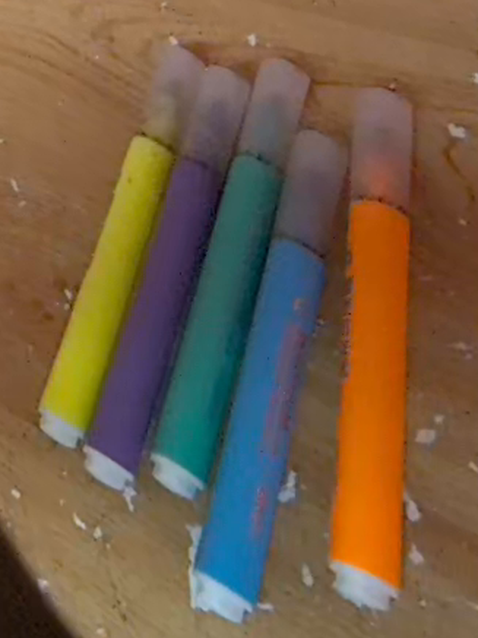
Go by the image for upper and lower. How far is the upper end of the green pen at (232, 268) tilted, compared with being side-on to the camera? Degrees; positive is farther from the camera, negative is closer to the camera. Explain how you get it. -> Ends: upper (286, 61); lower (173, 493)
Axis, lower to upper (right, down, forward): [0.34, -0.91, 0.24]
Result: 16
